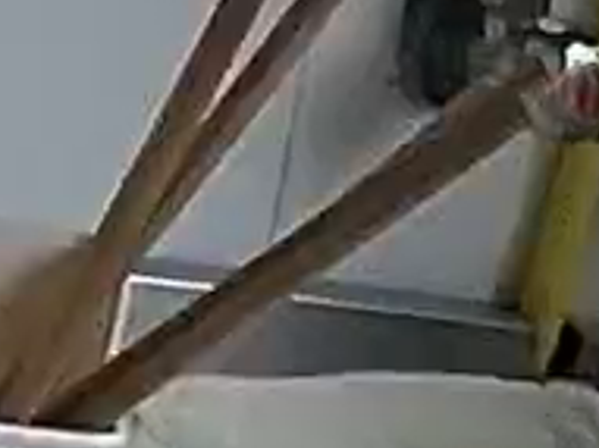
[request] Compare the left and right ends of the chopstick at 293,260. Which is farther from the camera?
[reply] The left end.
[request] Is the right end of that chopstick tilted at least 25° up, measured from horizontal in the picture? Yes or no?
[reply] Yes.
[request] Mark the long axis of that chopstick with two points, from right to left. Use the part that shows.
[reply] 531,87 and 51,434
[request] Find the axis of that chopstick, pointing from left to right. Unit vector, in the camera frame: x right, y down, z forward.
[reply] x=0.77, y=-0.56, z=-0.29
